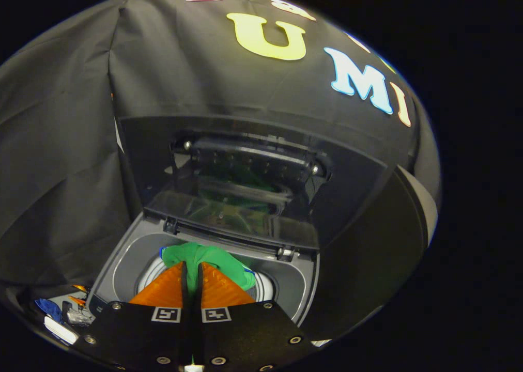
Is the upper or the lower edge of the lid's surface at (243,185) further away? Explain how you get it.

Normal (right, down, forward): [-0.05, 0.59, -0.81]
Result: Lower.

